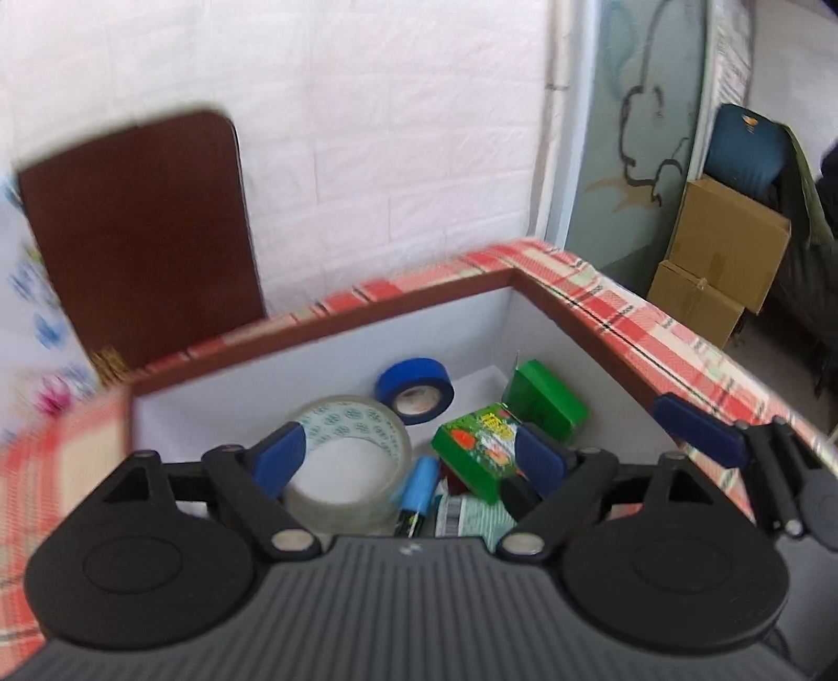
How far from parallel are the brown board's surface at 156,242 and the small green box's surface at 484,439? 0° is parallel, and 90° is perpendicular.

90 degrees

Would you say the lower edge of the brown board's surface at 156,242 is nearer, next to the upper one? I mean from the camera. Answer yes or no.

no

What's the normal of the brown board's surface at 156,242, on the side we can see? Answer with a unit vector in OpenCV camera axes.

x=0.61, y=0.48, z=-0.63

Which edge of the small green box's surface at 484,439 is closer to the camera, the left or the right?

left

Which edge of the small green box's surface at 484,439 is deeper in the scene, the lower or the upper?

upper

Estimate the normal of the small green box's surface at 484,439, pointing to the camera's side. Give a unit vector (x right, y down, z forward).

x=0.14, y=-0.84, z=-0.52

